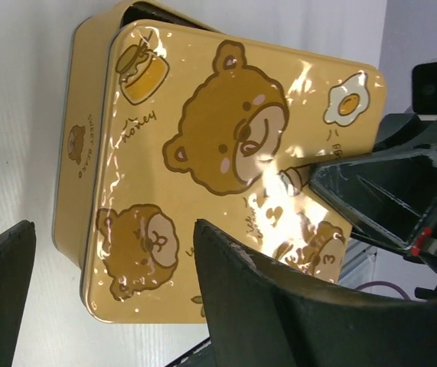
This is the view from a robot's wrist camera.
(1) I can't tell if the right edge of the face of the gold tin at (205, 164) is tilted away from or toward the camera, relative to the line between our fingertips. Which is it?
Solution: Away
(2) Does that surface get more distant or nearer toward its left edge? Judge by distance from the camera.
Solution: Nearer
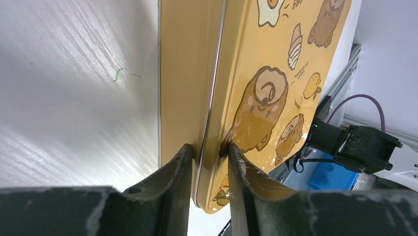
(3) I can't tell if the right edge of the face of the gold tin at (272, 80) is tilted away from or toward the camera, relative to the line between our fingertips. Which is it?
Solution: Away
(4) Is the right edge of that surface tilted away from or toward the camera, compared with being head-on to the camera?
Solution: Away
